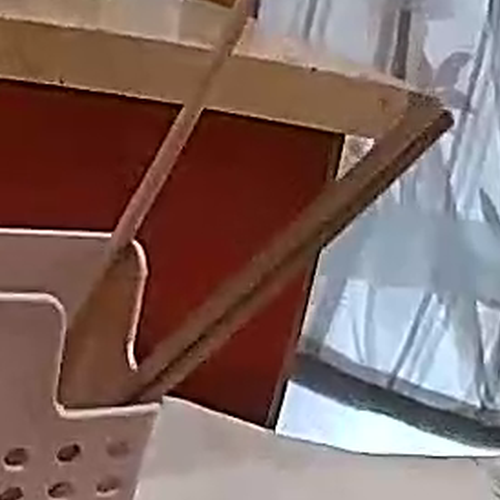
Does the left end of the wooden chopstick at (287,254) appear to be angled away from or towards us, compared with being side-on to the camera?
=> Away.
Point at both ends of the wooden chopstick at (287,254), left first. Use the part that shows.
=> (126,402) and (442,104)
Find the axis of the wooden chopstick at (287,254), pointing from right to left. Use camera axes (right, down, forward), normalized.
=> x=-0.71, y=0.66, z=0.24
